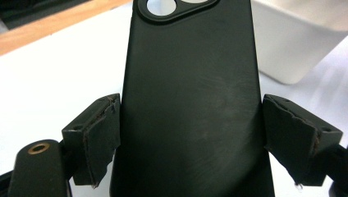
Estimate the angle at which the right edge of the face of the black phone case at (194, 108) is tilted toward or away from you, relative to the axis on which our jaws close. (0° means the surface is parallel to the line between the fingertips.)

0 degrees.

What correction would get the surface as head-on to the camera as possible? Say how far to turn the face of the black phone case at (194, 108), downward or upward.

Turn it 10 degrees downward.

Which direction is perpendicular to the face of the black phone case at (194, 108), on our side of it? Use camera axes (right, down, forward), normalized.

[-0.01, -0.22, -0.98]

